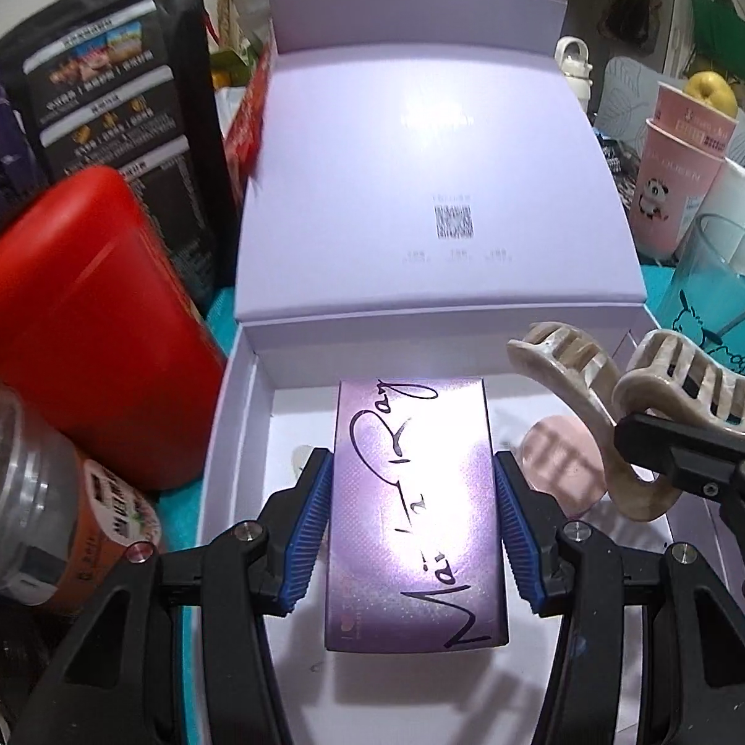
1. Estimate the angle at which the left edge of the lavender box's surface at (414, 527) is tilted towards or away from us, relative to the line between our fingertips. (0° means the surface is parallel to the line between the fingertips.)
0°
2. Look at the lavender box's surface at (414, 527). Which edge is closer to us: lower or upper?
lower
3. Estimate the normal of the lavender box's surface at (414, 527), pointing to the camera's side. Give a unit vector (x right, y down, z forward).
x=-0.06, y=-0.55, z=-0.83
